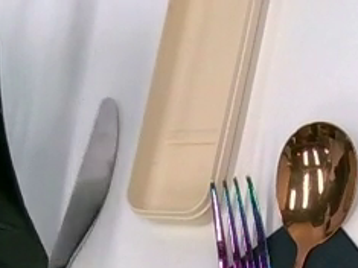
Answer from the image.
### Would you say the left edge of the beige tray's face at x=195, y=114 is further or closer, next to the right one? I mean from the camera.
further

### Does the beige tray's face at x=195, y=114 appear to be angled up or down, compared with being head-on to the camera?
up

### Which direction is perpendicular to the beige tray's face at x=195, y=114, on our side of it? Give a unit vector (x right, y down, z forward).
(-0.44, -0.49, -0.75)

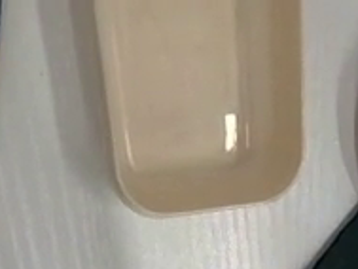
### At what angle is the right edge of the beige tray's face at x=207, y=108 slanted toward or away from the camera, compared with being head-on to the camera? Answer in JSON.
{"direction": "away", "degrees": 17}

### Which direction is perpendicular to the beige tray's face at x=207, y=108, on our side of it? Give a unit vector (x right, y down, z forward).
(0.26, 0.01, -0.96)

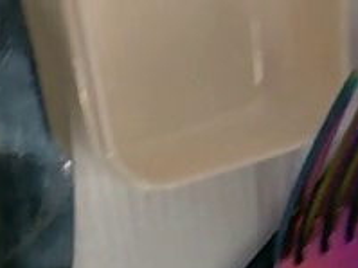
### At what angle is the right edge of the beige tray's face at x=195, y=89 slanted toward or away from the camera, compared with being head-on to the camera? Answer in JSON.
{"direction": "away", "degrees": 24}

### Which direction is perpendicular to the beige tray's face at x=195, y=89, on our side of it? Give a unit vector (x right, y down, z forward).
(0.39, 0.06, -0.92)

